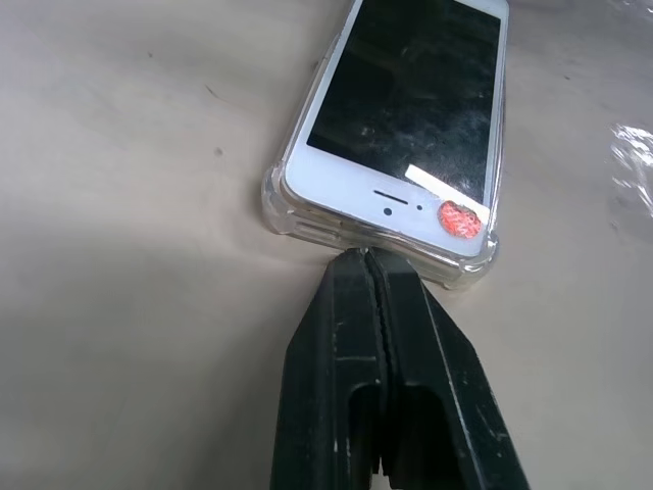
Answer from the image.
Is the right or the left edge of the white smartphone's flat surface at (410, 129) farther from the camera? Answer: Right.
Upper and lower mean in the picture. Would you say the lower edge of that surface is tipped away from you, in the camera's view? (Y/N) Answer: N
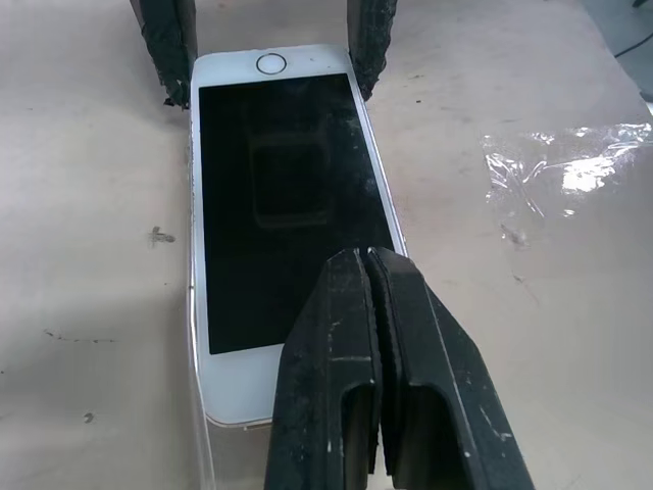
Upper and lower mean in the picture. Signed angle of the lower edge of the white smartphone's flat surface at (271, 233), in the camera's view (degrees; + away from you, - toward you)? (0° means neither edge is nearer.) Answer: -30
